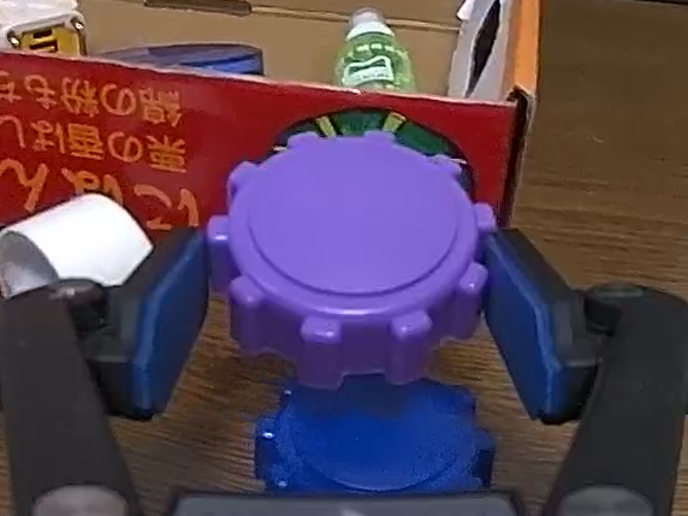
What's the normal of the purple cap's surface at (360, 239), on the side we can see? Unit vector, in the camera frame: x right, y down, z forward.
x=0.04, y=-0.60, z=-0.80
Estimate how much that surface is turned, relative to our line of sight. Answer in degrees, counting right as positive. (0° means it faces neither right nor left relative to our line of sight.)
4
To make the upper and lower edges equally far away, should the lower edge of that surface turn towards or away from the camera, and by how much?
Turn it away from the camera by 38 degrees.
